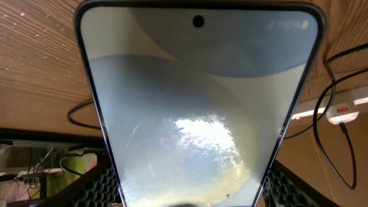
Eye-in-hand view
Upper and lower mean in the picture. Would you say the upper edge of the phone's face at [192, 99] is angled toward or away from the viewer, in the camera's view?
toward
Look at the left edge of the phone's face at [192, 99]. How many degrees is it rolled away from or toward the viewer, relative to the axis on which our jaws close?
away by 1°
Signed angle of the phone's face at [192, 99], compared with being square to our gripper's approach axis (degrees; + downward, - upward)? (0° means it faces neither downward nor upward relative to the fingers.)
3
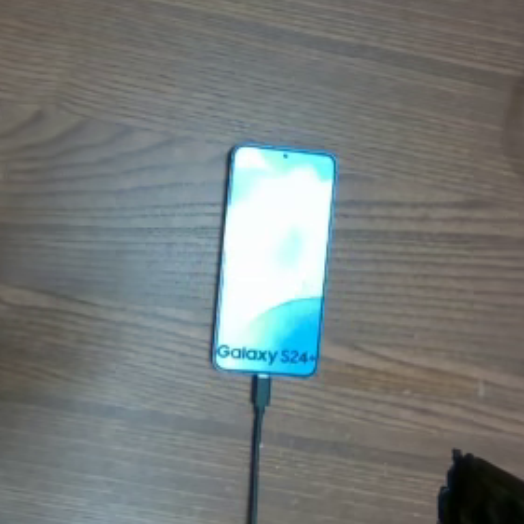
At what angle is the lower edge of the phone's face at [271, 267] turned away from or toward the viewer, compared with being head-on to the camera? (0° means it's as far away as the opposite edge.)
0°
